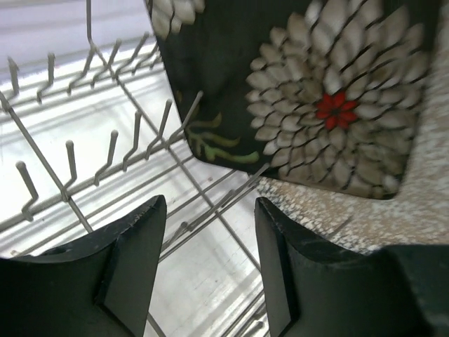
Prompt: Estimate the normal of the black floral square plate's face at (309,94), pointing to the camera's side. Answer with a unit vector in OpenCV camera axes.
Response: x=-0.46, y=0.61, z=-0.64

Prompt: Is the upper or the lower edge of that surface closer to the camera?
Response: upper

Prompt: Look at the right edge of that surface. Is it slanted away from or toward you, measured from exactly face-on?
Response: toward

